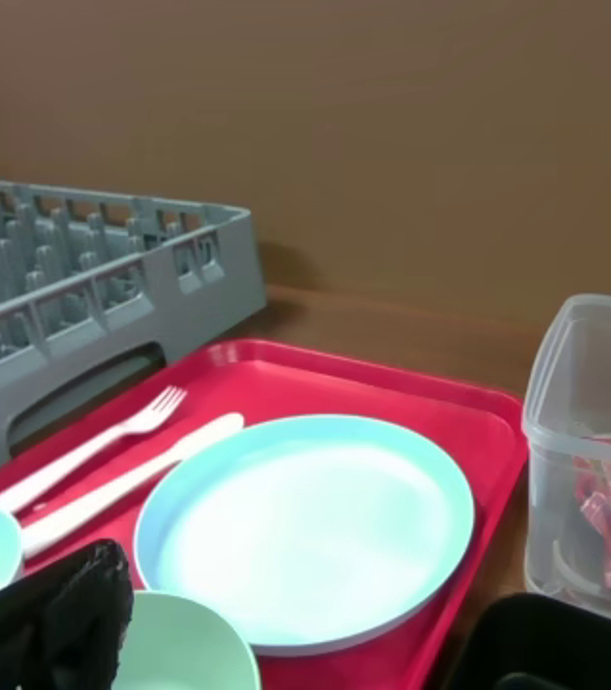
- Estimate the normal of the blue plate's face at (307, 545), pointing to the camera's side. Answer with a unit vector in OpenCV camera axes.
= [-0.07, -0.89, -0.44]
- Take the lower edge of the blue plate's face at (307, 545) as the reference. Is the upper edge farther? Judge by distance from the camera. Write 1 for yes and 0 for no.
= 1
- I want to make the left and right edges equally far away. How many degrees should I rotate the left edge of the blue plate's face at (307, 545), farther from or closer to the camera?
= Turn it 8 degrees closer to the camera
